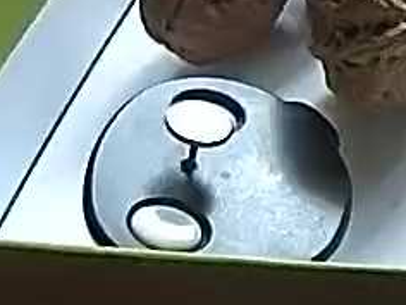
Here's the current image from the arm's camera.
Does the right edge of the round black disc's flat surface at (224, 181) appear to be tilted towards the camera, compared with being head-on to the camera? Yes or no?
no
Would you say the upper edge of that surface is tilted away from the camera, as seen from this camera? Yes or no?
yes
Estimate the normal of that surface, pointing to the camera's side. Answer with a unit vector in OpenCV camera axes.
[0.14, -0.73, -0.66]
